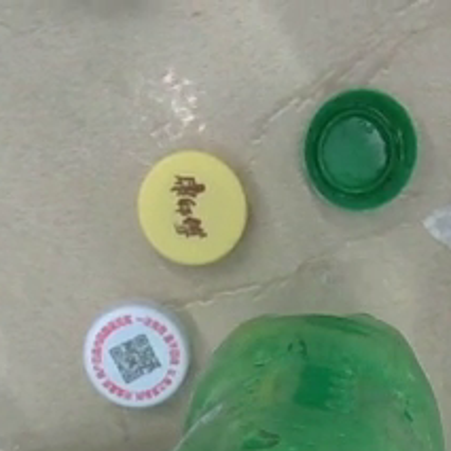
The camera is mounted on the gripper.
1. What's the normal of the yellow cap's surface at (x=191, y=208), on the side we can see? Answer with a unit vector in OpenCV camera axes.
x=0.00, y=0.02, z=-1.00
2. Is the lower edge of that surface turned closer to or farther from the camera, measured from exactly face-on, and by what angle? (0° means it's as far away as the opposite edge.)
0°
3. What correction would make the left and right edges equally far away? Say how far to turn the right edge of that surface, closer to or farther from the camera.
turn it farther from the camera by 2°
